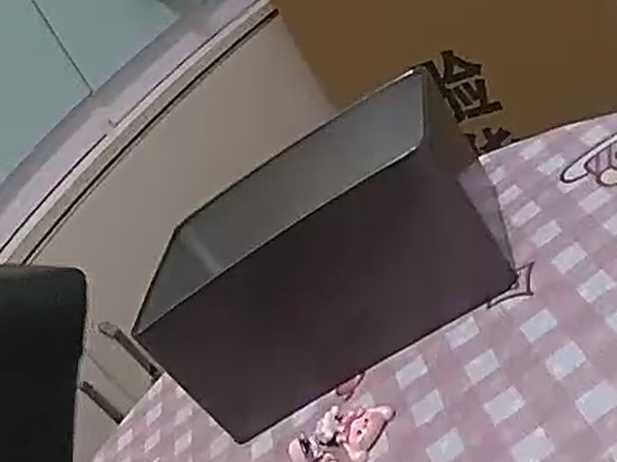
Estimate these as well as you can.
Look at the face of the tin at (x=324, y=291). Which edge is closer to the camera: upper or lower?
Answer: The upper edge
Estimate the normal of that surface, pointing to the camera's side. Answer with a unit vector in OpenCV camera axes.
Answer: x=-0.08, y=0.47, z=-0.88
